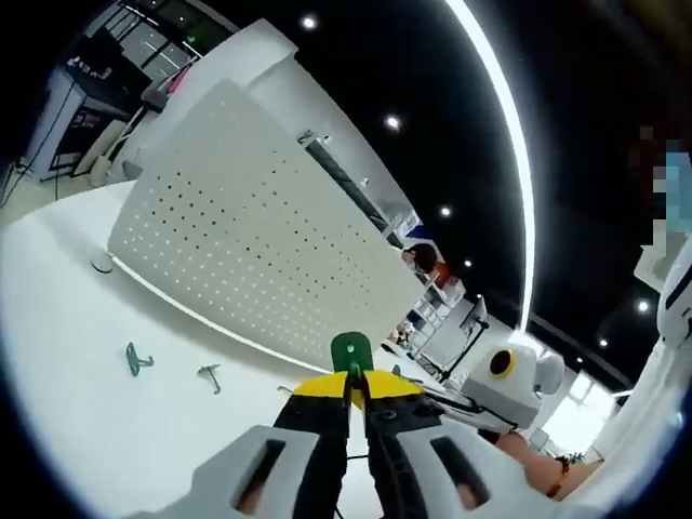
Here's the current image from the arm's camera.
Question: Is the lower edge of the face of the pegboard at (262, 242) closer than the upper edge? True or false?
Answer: false

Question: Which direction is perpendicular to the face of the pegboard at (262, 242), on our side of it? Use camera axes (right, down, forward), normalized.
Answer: (0.45, 0.36, -0.82)

